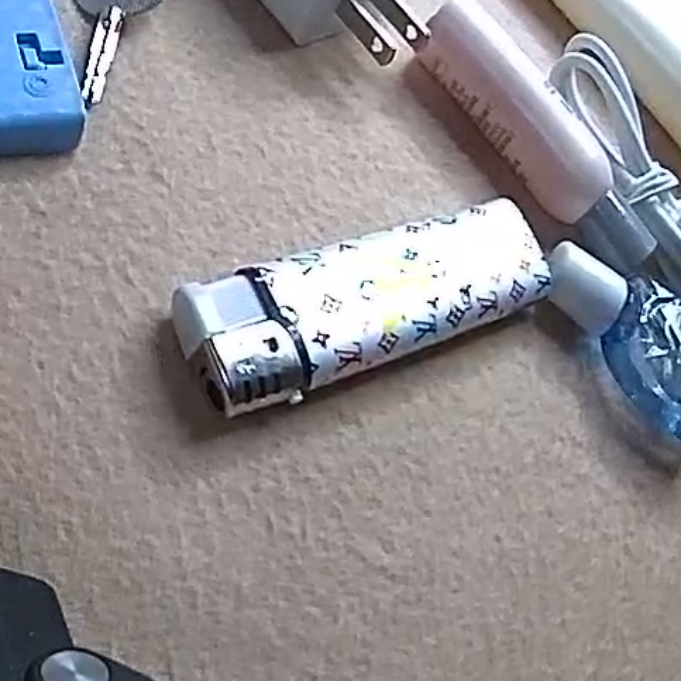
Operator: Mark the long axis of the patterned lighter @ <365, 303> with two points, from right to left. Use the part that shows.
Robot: <541, 237> and <184, 363>
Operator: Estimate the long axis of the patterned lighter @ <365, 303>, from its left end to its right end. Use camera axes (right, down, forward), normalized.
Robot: x=0.79, y=-0.26, z=0.56
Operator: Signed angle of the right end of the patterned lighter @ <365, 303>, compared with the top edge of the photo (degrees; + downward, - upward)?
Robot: -19
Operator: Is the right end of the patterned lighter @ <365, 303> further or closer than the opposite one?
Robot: further
